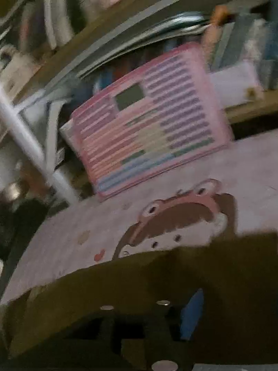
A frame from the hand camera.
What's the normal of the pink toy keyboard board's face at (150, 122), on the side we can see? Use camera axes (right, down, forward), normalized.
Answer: (-0.48, 0.19, -0.86)
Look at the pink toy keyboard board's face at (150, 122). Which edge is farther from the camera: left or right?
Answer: left
